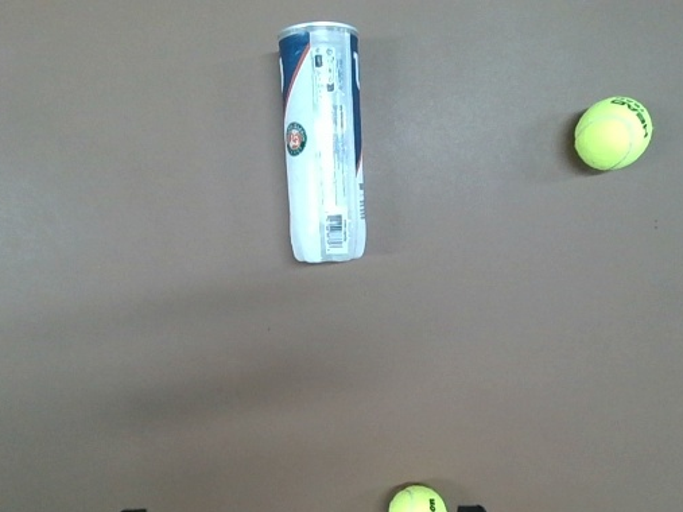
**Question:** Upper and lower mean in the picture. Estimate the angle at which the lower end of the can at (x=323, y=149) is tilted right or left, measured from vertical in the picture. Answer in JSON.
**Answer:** {"direction": "right", "degrees": 3}

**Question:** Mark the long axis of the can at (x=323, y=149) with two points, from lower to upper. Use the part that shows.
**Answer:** (x=328, y=261) and (x=317, y=22)

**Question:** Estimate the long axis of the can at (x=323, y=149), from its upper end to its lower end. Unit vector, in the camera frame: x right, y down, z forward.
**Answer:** x=0.04, y=0.99, z=0.11

